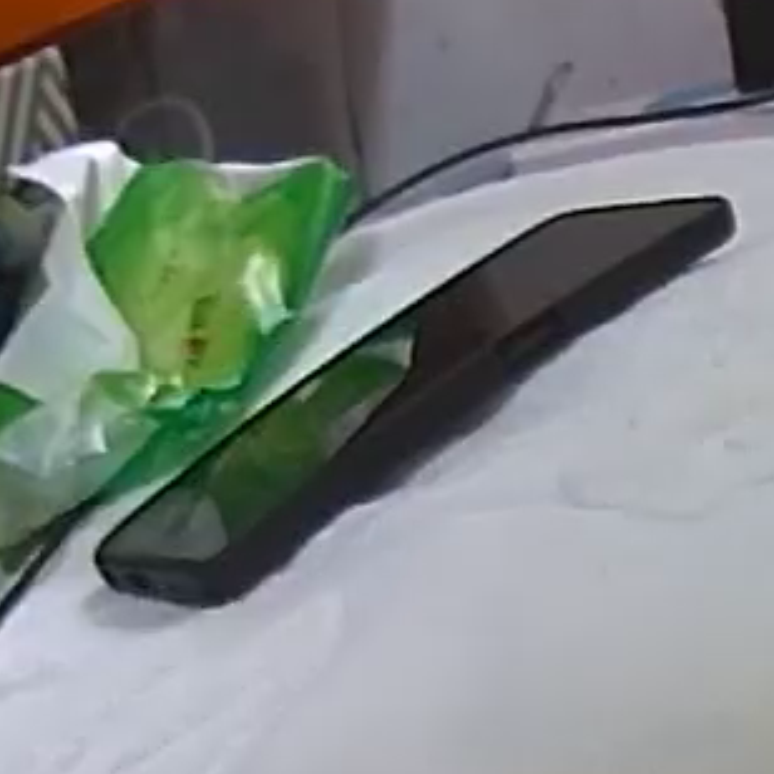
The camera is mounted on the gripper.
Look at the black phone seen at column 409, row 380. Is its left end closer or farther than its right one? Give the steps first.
Ends: left column 124, row 609; right column 717, row 185
Axis, right to left (right, down, forward): x=-0.75, y=0.50, z=-0.43
Result: Closer.
